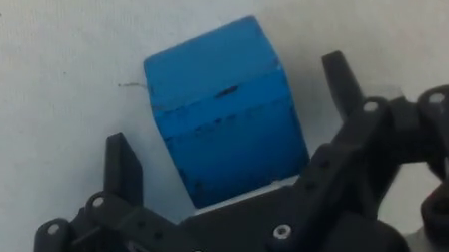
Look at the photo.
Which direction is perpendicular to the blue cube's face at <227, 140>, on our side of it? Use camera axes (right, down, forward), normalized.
(0.14, 0.50, -0.86)
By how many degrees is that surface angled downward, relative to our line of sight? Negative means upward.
32
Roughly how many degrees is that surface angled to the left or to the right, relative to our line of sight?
9 deg right.
